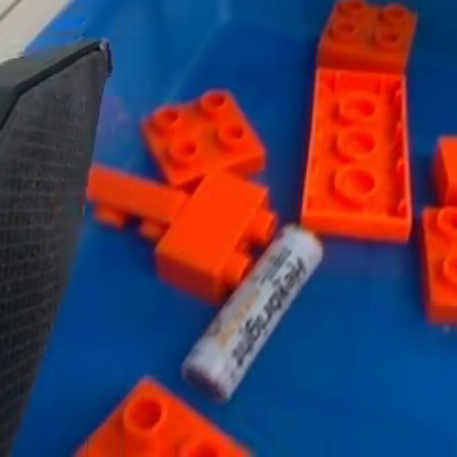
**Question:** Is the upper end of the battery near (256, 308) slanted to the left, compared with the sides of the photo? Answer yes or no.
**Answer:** No

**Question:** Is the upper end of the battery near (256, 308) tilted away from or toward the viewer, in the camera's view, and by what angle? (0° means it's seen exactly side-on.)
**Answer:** Away by 26 degrees

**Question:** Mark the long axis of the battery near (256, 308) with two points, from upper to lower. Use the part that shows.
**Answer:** (309, 232) and (198, 391)

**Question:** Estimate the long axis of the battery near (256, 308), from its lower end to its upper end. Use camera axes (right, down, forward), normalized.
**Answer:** x=0.56, y=-0.68, z=0.47

